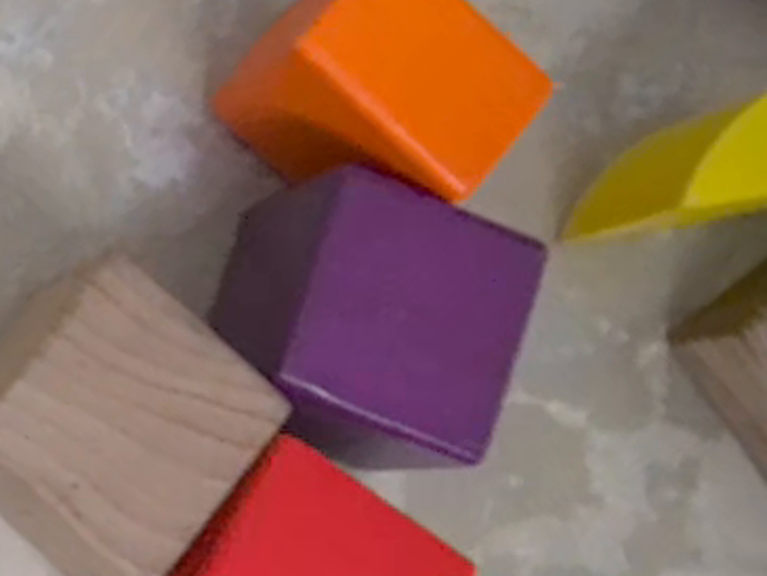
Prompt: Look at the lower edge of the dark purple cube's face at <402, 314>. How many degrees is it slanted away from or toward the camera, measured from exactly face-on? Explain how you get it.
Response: Normal (right, down, forward): [0.43, -0.13, -0.89]
Result: 8° toward the camera

